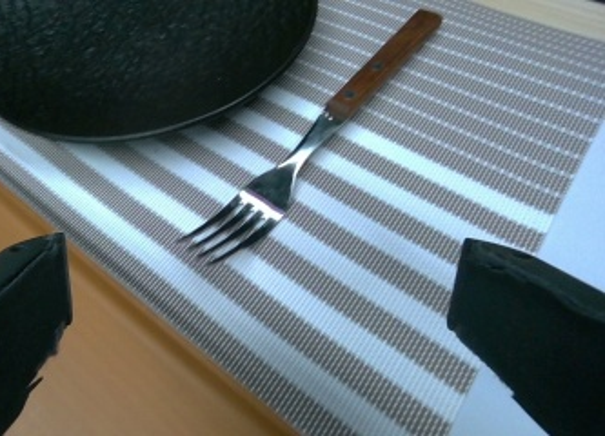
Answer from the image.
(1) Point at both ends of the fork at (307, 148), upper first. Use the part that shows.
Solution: (431, 9) and (206, 262)
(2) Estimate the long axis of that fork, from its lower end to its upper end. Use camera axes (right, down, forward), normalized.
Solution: (0.60, -0.73, 0.33)
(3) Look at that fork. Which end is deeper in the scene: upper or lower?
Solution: the upper end
